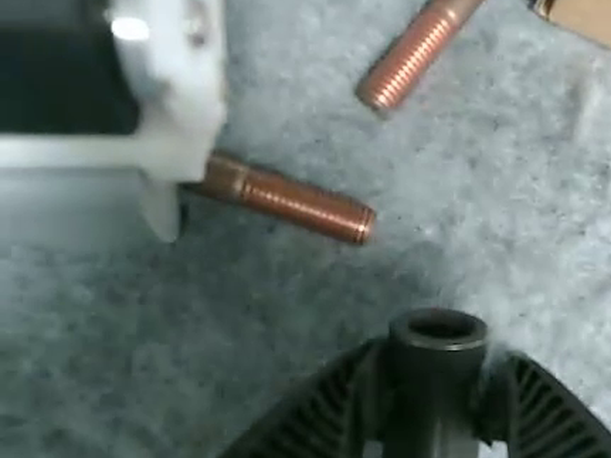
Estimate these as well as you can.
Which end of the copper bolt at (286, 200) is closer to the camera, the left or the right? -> the right end
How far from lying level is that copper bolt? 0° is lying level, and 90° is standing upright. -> 2 degrees
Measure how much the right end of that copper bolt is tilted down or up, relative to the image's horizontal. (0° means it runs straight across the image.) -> 19 degrees down
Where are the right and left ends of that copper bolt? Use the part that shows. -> (372, 229) and (193, 168)
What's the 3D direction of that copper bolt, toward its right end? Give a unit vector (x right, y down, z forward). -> x=0.94, y=0.32, z=-0.13
